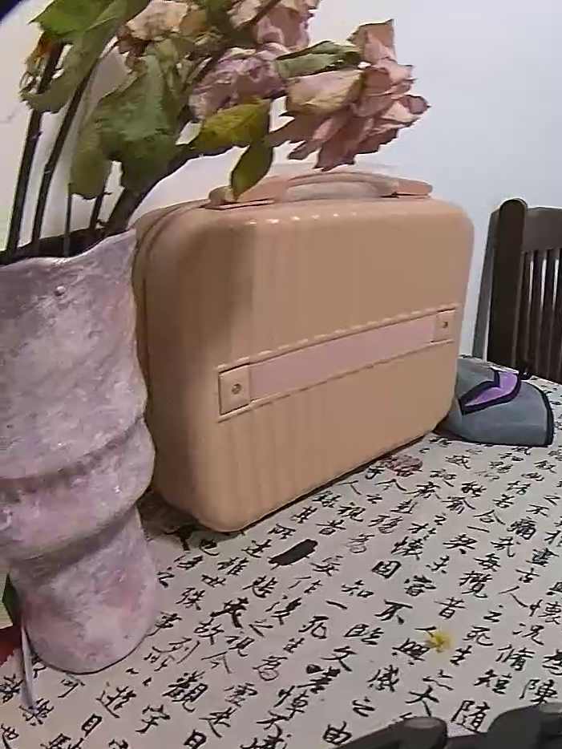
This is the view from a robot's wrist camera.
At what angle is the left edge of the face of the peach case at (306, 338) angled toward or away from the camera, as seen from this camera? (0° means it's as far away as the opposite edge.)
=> Toward the camera by 40 degrees.
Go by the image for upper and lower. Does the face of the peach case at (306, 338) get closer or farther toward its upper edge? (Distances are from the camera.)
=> Closer.
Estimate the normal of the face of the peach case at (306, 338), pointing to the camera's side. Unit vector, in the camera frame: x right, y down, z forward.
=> x=0.61, y=0.25, z=-0.75
